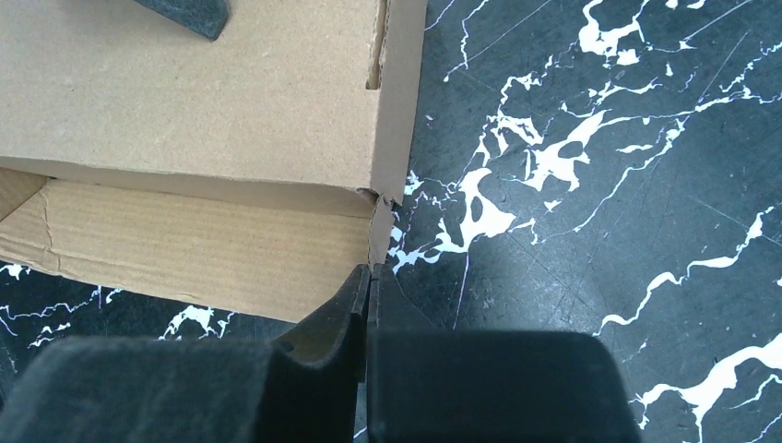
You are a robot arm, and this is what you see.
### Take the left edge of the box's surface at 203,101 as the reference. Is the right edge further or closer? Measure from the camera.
closer

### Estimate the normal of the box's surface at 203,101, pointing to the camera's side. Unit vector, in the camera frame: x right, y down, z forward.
x=-0.22, y=-0.06, z=-0.97

